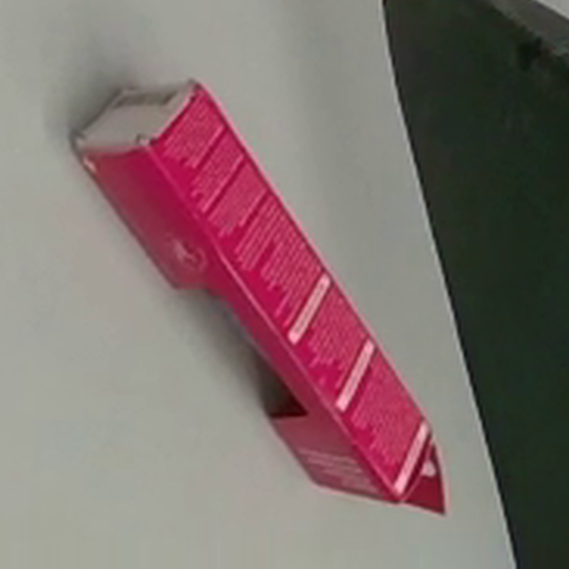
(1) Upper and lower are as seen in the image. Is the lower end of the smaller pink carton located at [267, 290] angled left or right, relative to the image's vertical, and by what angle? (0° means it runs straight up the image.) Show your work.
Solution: Ends: lower [430, 521]; upper [127, 90]
Result: Right by 35°
